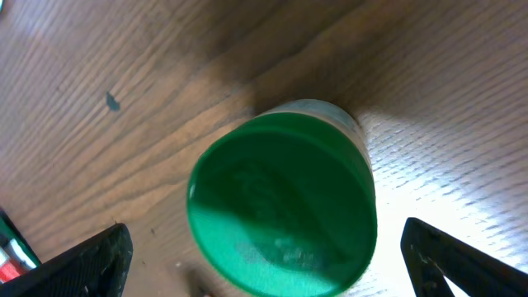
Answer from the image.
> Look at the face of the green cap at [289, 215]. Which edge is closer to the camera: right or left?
Right.
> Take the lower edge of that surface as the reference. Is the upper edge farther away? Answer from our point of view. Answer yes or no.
No.
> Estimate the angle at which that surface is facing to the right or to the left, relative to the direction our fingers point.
Left by 16°.
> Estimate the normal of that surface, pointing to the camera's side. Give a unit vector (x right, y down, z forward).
(-0.27, 0.25, -0.93)
